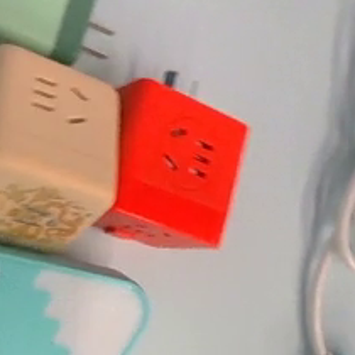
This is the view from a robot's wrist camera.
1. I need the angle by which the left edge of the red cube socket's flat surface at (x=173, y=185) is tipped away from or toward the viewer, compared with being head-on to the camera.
32° toward
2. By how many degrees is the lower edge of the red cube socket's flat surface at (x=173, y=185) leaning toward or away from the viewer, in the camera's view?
4° toward
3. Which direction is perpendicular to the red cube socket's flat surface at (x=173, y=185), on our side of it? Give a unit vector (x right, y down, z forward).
x=0.54, y=-0.07, z=-0.84
